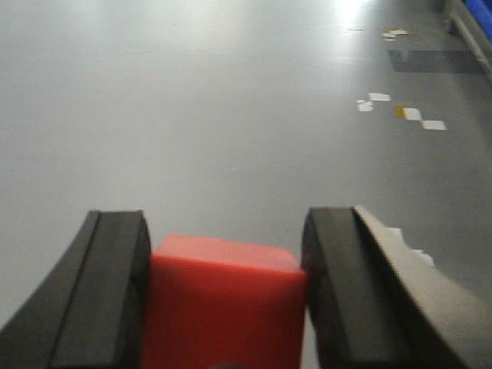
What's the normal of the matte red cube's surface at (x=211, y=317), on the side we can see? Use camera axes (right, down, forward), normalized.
x=-0.06, y=0.22, z=-0.97
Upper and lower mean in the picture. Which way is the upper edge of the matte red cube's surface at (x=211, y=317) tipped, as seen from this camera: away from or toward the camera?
toward the camera
